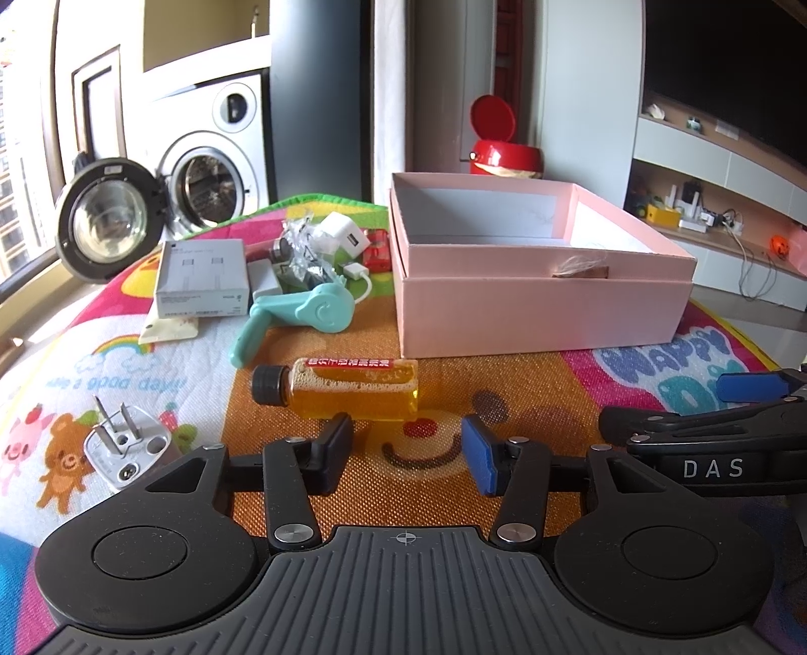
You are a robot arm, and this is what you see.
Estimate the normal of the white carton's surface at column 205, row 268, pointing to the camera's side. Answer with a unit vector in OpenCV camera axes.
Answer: [0.28, -0.70, -0.65]
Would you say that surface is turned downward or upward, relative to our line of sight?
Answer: Up.
